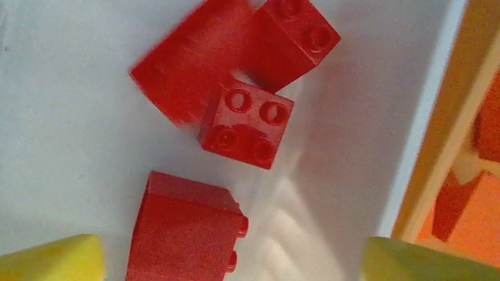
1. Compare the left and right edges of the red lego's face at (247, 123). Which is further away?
Right
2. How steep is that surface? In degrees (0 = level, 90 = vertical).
3 deg
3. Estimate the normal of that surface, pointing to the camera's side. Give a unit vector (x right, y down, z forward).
x=0.21, y=0.17, z=-0.96
